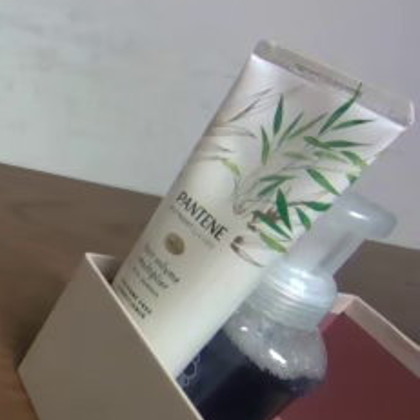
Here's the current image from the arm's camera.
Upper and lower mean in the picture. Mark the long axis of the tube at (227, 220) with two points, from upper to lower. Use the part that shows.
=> (338, 64) and (134, 351)
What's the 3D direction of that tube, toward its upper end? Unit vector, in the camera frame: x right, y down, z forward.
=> [0.49, -0.85, -0.19]
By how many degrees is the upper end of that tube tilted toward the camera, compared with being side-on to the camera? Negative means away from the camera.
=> 12
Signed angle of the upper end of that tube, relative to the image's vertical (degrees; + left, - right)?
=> -35
